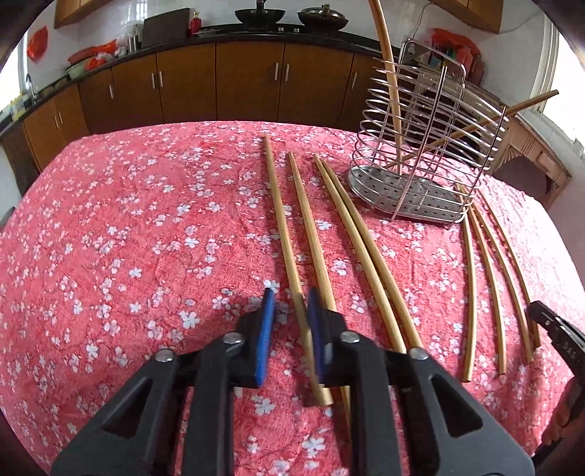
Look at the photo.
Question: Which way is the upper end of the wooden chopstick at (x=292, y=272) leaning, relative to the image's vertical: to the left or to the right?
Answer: left

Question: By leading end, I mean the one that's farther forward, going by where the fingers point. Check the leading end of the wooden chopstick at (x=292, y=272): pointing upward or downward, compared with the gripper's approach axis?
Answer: up

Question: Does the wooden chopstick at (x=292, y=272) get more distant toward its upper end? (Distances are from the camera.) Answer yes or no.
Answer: yes

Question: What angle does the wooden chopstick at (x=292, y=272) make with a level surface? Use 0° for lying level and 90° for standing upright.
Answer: 1 degree

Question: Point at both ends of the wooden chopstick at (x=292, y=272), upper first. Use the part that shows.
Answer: (x=264, y=136) and (x=320, y=406)

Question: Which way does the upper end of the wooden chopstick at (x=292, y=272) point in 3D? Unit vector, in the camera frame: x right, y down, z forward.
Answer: [-0.18, -0.79, 0.58]

